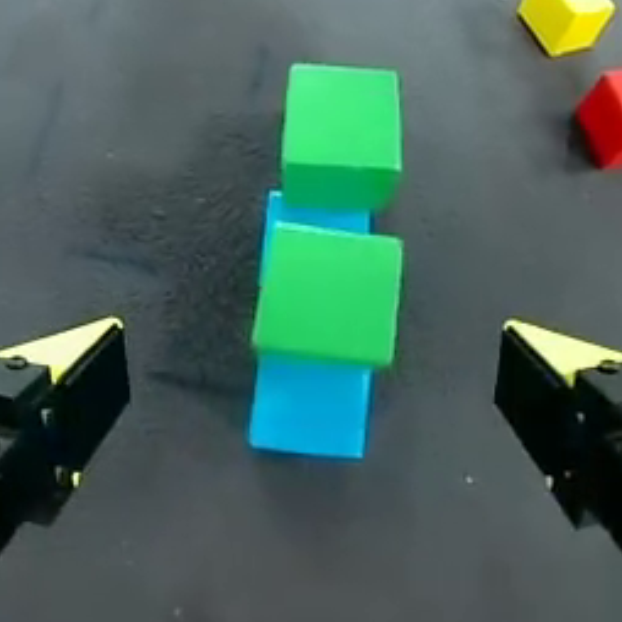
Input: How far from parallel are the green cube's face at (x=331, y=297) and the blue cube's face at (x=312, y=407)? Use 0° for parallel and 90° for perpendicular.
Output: 3 degrees
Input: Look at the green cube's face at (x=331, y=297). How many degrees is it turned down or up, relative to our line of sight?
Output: 12 degrees up
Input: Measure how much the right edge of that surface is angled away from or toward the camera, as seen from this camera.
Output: 4 degrees away from the camera
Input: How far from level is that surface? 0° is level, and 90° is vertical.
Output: 1 degree
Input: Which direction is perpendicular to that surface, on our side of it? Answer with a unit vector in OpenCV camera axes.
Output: (0.03, -0.17, -0.98)
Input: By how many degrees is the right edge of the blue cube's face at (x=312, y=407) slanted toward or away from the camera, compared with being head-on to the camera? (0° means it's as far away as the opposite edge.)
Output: 1 degree away from the camera
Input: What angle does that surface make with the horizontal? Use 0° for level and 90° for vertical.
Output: 4 degrees
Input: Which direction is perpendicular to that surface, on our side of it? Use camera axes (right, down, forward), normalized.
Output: (0.02, -0.12, -0.99)
